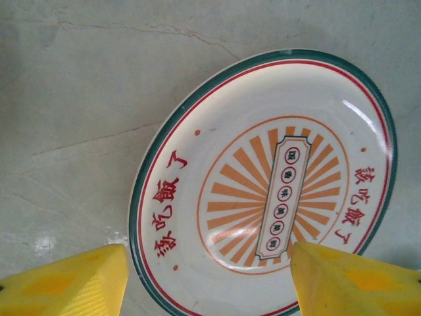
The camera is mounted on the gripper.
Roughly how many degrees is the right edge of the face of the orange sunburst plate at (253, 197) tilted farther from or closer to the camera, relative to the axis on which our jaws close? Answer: 19° farther from the camera
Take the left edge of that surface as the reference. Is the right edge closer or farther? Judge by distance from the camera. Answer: farther
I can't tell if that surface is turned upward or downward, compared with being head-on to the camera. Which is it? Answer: downward
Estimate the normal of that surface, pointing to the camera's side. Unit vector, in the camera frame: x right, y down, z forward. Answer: x=0.33, y=0.30, z=-0.89
